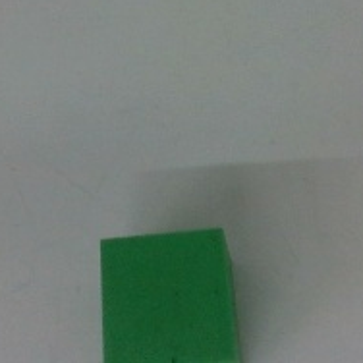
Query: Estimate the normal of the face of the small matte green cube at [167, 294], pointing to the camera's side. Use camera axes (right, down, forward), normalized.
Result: (-0.07, -0.31, -0.95)
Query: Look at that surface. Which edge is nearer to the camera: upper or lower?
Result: Lower.
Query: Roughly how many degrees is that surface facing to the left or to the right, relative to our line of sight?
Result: Left by 5 degrees.
